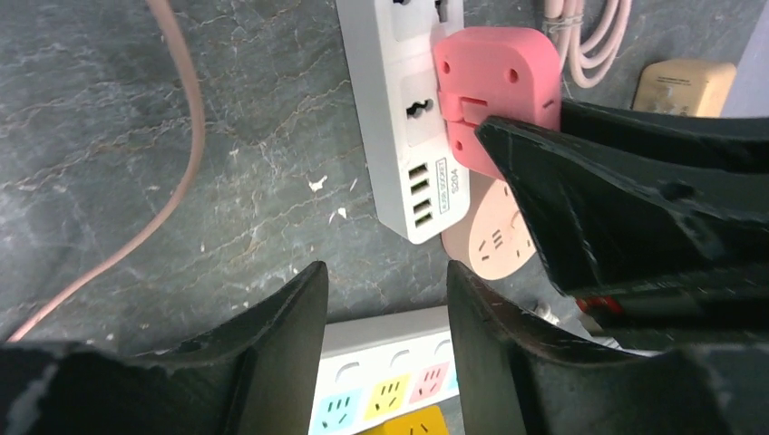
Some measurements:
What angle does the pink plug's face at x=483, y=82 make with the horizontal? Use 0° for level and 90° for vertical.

89 degrees

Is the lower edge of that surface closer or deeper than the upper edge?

deeper

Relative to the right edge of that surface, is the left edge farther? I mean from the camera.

yes

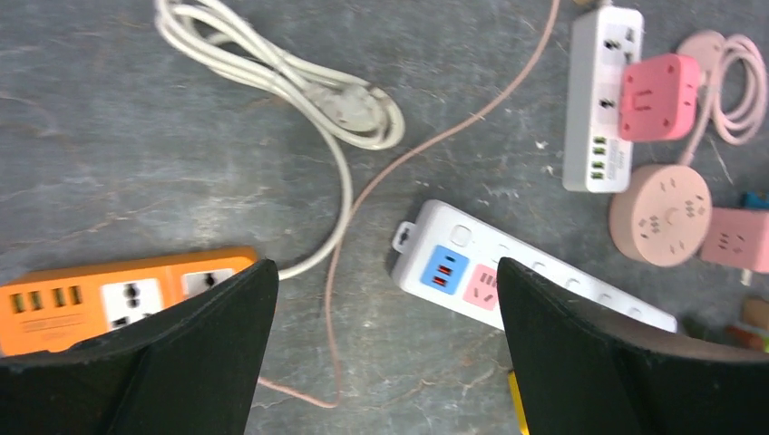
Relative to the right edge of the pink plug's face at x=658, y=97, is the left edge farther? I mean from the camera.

yes

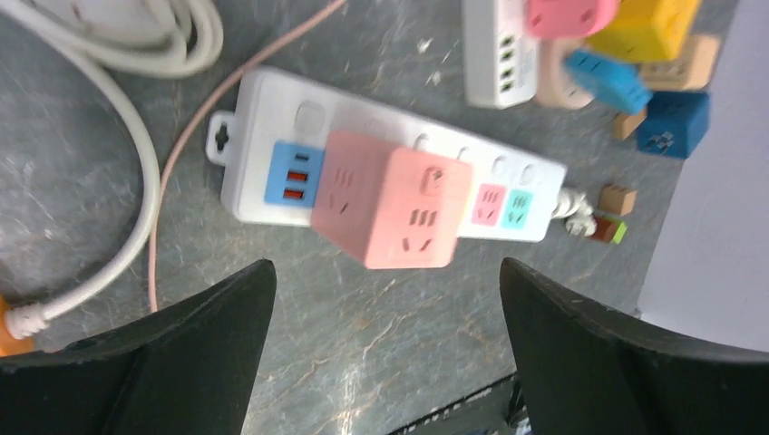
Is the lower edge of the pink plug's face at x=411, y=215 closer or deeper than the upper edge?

deeper

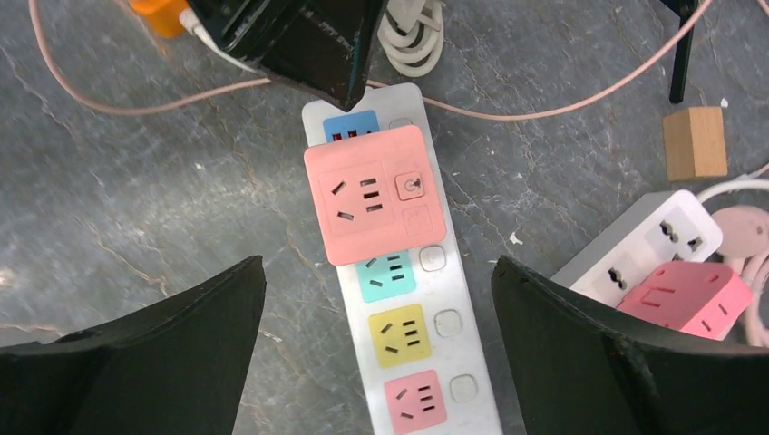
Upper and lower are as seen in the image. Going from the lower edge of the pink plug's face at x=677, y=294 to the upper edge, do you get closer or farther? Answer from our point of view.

farther

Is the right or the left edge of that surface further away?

the left edge

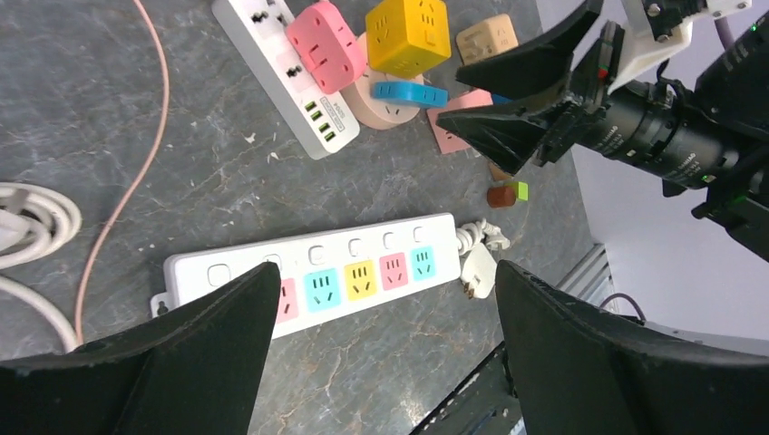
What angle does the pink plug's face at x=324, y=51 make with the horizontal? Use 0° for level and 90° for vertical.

89 degrees

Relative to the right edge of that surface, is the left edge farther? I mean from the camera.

yes

